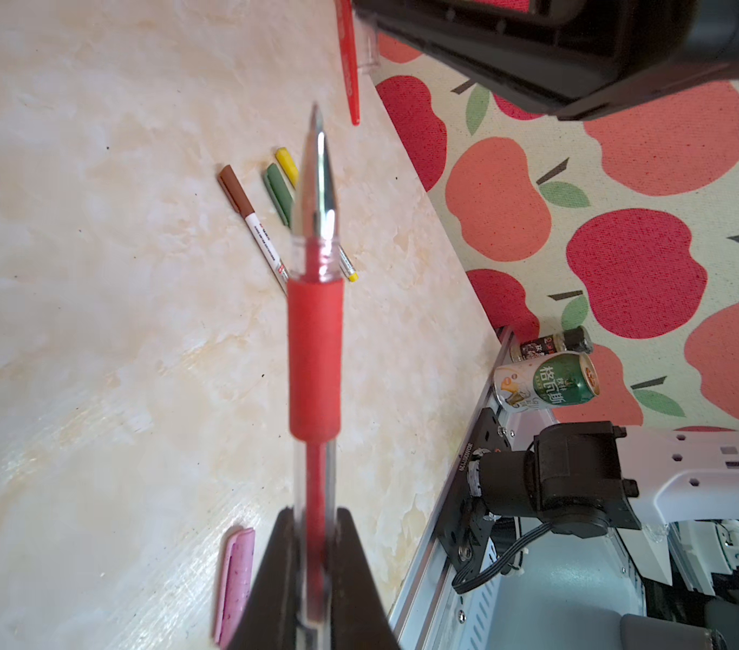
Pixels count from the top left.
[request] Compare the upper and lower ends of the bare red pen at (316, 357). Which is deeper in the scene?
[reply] lower
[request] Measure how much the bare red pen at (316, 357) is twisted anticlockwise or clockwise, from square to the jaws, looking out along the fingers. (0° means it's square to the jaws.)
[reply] 0 degrees
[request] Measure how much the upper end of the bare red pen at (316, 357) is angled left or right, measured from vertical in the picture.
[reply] 0 degrees
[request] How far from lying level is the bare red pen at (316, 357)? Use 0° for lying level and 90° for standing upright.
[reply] 27 degrees
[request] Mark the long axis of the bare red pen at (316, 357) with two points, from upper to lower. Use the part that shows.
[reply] (317, 105) and (314, 647)
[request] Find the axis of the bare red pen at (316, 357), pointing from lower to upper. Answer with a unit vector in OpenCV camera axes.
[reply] [0.04, -0.96, -0.26]
